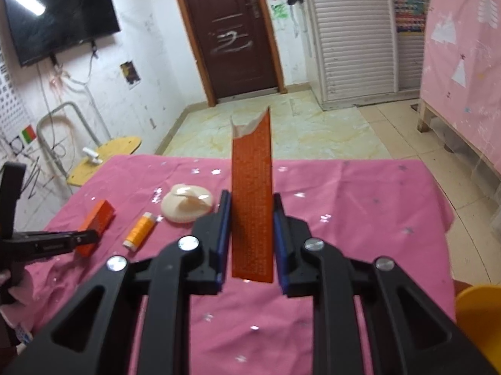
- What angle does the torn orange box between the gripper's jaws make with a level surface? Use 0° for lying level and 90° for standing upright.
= 35°
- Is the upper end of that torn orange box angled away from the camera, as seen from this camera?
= yes
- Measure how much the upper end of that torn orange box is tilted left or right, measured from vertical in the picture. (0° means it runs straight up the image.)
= 0°
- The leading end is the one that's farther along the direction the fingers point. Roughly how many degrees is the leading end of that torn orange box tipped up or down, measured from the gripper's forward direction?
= 54° up
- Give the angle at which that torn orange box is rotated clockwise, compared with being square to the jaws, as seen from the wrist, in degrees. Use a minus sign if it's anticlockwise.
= 0
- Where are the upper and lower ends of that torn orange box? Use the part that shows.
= (x=251, y=108) and (x=252, y=282)
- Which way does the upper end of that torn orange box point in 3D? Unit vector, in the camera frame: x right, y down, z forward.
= (-0.01, -0.98, 0.20)
